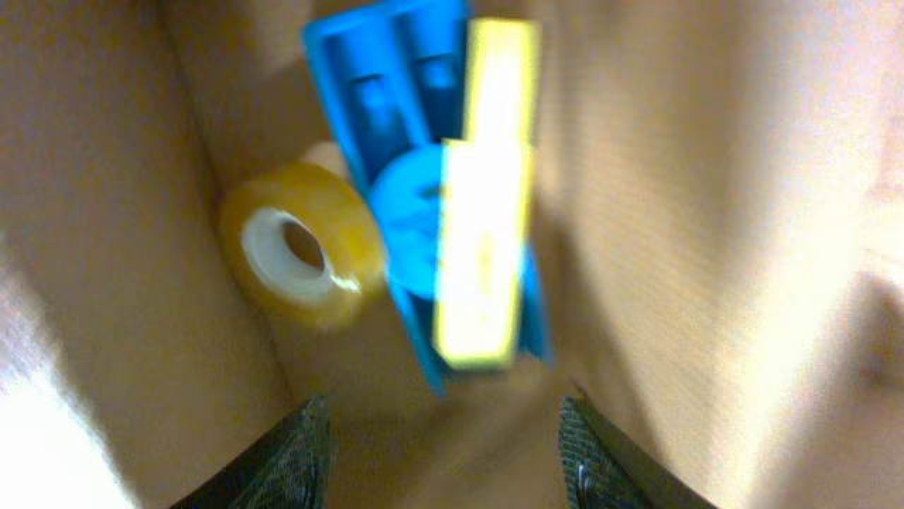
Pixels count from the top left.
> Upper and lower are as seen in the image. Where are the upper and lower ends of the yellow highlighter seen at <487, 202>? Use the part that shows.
<508, 19> and <468, 369>
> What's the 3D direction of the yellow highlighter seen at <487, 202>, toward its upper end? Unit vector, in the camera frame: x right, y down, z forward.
x=0.09, y=-0.95, z=-0.31
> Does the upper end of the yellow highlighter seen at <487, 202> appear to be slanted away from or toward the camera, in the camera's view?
toward
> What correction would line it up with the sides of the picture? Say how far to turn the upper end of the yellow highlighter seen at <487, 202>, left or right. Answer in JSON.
{"turn": "left", "degrees": 7}
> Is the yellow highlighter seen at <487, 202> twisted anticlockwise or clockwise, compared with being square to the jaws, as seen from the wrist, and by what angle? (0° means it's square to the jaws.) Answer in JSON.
{"direction": "clockwise", "degrees": 5}
